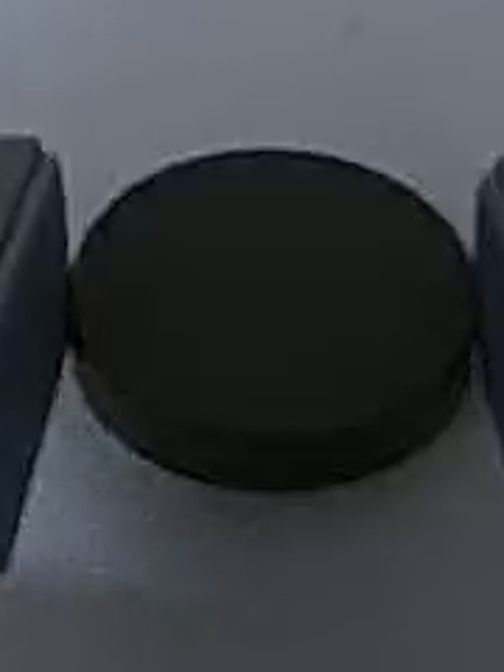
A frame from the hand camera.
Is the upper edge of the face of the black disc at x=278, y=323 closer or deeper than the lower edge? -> Deeper.
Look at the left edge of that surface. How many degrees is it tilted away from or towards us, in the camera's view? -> 6° away from us.
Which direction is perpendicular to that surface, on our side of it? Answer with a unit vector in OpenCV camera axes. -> (-0.11, -0.49, -0.86)
